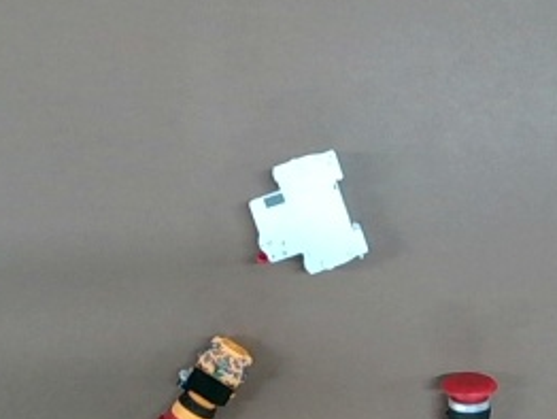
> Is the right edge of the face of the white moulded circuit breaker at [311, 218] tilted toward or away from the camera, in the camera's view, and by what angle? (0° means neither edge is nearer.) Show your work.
Normal (right, down, forward): [-0.10, 0.06, -0.99]
Result: toward the camera by 4°
